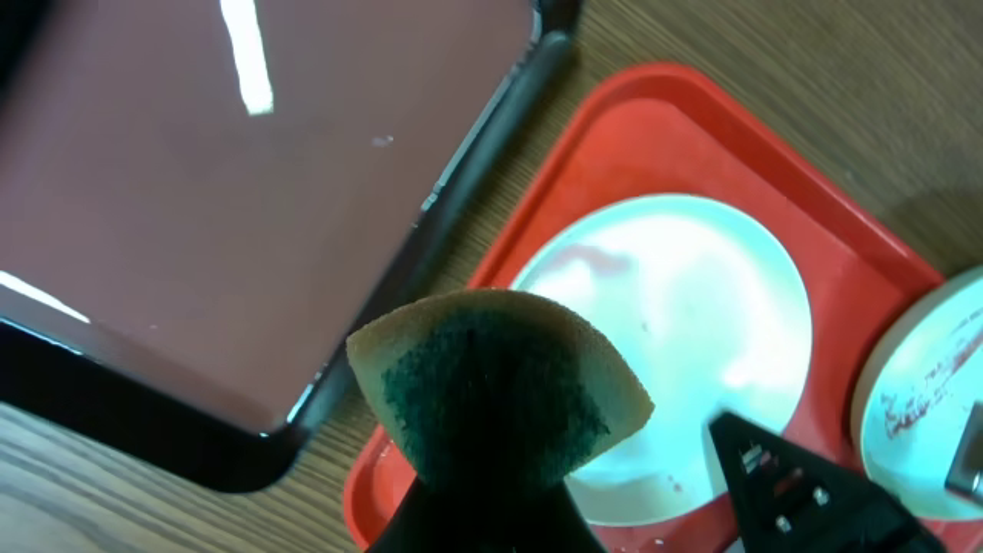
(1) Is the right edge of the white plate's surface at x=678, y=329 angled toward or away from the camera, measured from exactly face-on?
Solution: Away from the camera.
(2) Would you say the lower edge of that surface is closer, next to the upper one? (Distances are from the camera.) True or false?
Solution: False.
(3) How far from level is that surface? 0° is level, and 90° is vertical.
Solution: 3°.
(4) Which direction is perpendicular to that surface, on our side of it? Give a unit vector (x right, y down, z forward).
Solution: (0.13, 0.25, -0.96)
